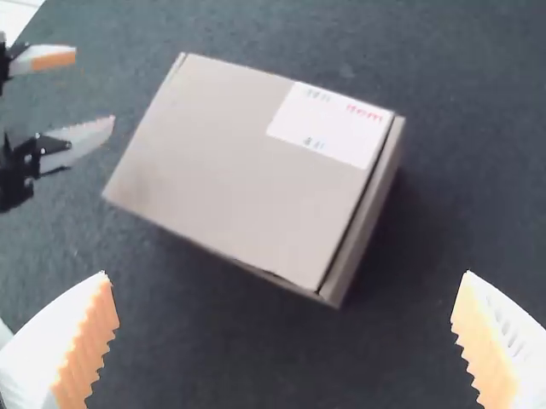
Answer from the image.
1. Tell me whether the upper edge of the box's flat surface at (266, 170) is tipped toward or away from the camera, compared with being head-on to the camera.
Away
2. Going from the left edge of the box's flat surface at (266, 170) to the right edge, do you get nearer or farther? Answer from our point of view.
Nearer
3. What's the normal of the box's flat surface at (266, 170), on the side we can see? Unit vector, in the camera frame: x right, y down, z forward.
[-0.26, -0.30, -0.92]
